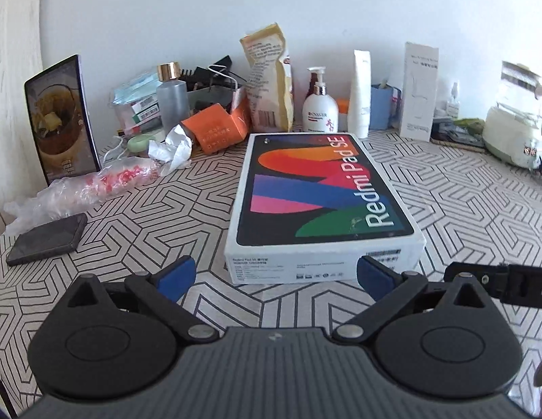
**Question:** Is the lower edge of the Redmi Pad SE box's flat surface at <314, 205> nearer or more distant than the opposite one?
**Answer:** nearer

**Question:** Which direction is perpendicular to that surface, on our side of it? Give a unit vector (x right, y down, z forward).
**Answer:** x=-0.06, y=-0.80, z=-0.60

